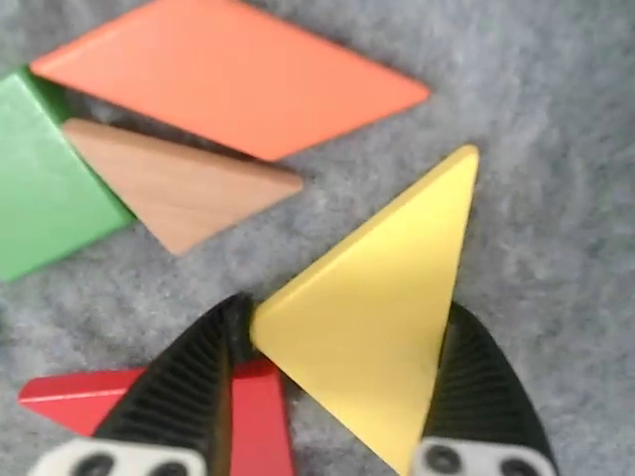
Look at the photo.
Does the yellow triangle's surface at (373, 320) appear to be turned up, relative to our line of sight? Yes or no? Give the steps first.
Normal (right, down, forward): x=0.02, y=0.44, z=-0.90
Result: No.

